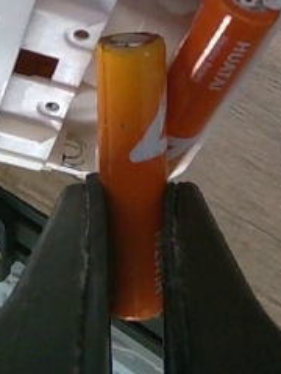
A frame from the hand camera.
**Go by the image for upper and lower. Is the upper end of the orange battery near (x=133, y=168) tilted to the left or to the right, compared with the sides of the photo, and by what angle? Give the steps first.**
Ends: upper (x=125, y=33); lower (x=141, y=320)
Result: left by 3 degrees

